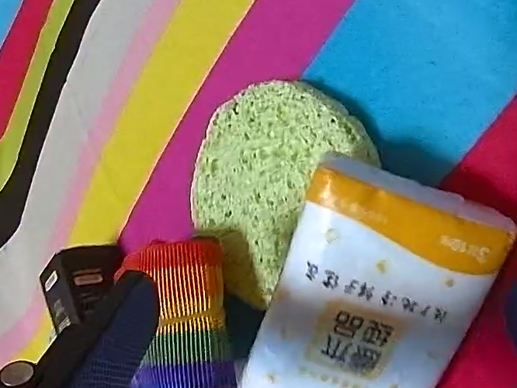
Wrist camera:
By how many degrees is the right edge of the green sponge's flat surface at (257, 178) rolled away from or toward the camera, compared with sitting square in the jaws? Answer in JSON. {"direction": "toward", "degrees": 34}
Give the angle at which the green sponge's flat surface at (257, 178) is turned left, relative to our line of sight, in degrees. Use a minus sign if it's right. 43
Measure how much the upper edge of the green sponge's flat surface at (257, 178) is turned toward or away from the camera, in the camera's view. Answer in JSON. {"direction": "toward", "degrees": 1}
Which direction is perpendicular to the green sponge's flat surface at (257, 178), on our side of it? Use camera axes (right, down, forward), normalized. x=-0.68, y=0.04, z=-0.74
